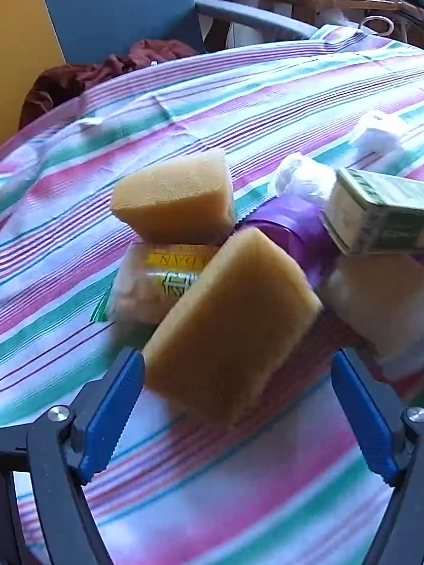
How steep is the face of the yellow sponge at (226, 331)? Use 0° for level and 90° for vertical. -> 41°
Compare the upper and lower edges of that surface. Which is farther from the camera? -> lower
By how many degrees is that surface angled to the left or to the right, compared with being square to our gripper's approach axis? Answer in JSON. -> {"direction": "none", "degrees": 0}
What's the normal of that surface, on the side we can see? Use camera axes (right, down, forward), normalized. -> (-0.07, 0.24, -0.97)
